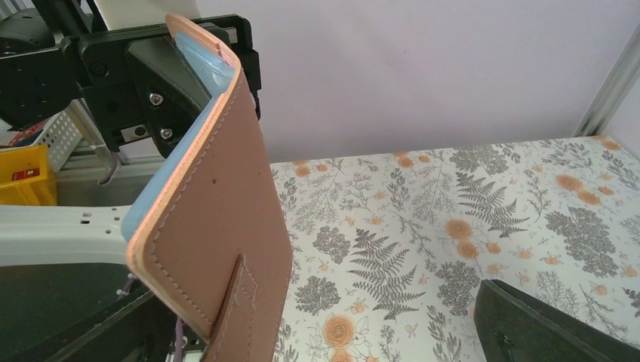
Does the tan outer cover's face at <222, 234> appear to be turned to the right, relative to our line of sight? yes
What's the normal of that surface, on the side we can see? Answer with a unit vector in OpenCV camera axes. x=0.99, y=0.00, z=-0.13
